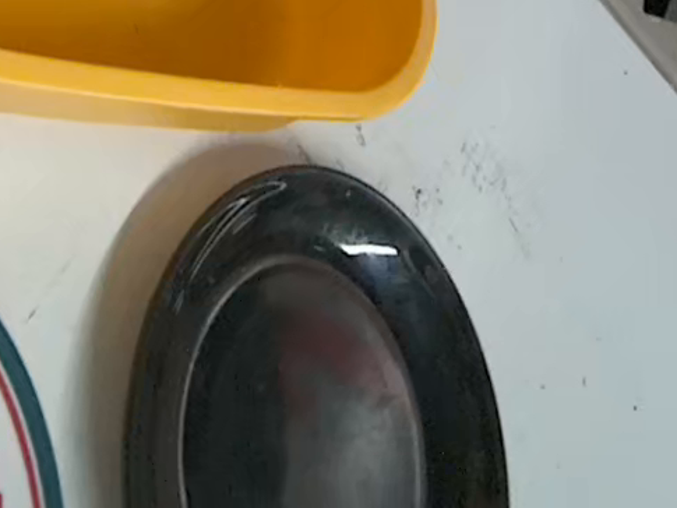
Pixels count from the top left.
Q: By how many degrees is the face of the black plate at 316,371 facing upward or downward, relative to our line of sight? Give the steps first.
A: Normal (right, down, forward): [0.61, -0.12, -0.78]
Result: Up by 4°
